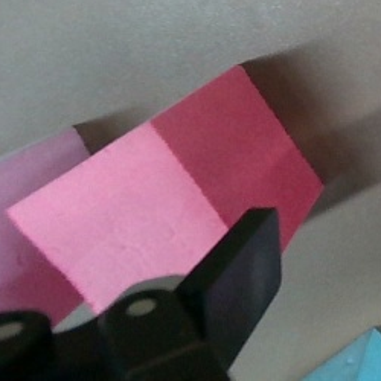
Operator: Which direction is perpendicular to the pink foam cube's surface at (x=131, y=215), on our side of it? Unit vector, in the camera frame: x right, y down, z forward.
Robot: x=-0.46, y=0.46, z=-0.76
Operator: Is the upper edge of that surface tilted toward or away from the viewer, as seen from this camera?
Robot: Toward the viewer.
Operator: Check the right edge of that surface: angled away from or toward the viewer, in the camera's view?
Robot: Toward the viewer.
